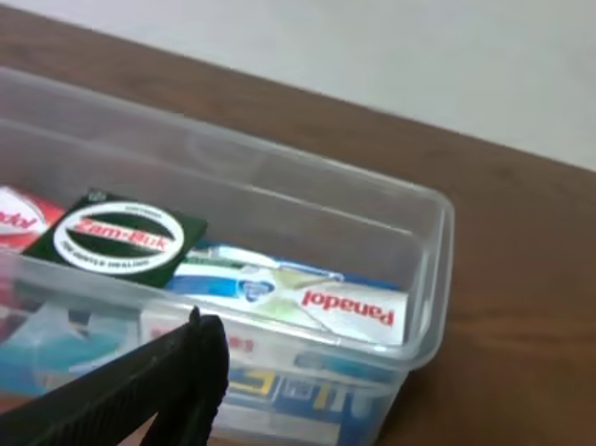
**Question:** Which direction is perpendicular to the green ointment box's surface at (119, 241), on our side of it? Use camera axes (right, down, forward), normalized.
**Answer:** [0.23, -0.77, -0.60]

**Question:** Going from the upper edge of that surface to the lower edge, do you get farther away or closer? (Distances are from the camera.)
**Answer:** closer

